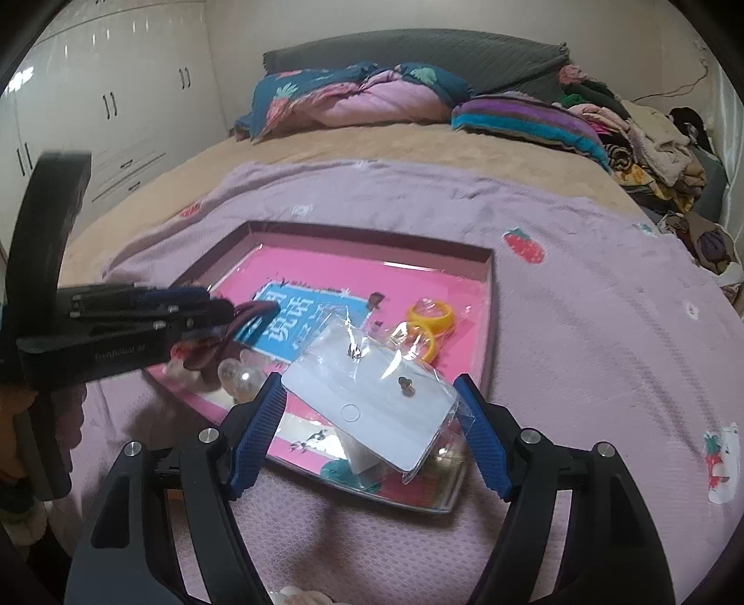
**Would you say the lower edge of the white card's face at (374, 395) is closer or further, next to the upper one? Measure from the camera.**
Closer

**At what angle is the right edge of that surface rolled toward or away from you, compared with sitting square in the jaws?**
Away by 2°

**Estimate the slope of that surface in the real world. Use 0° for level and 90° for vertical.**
13°

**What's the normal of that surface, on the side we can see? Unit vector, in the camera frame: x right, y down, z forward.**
x=0.04, y=-0.58, z=-0.82

